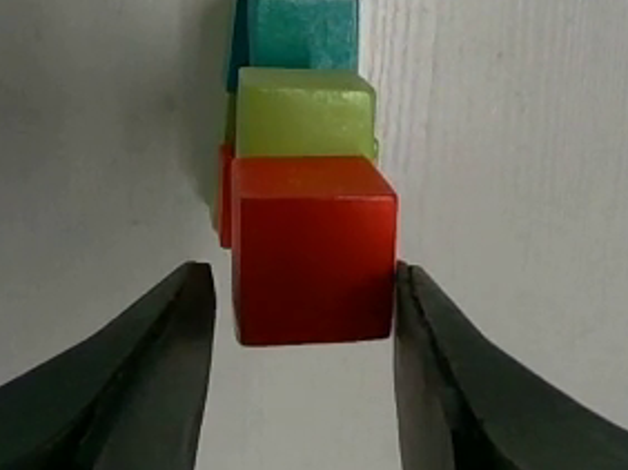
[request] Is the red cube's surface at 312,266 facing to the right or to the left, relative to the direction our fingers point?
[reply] To the right
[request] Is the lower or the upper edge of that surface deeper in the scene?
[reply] The lower edge
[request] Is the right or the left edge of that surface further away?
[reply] The right edge
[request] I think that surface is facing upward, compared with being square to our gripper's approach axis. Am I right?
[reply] Yes
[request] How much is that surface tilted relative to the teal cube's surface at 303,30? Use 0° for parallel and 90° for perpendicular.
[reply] 3 degrees
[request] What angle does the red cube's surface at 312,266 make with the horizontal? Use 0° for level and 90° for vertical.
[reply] 3 degrees
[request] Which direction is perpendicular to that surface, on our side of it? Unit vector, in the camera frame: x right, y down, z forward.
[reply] [0.18, 0.27, -0.95]
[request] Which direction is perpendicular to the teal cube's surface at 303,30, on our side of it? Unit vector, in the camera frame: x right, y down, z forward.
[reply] [0.17, 0.21, -0.96]
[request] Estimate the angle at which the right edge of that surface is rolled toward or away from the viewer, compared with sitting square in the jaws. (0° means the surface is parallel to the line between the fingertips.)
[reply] Away from the viewer by 12 degrees
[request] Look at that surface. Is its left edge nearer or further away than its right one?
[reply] Nearer
